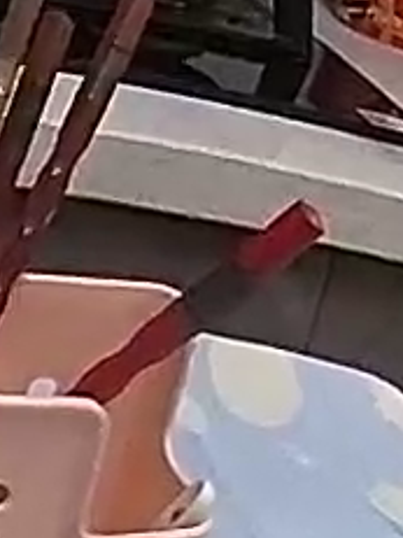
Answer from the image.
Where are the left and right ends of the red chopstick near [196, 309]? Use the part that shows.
[73, 404] and [316, 212]
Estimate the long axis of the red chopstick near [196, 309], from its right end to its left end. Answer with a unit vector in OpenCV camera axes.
(-0.74, 0.58, 0.35)
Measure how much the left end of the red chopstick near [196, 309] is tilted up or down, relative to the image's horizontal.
down by 38 deg
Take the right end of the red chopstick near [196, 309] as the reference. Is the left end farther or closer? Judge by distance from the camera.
farther
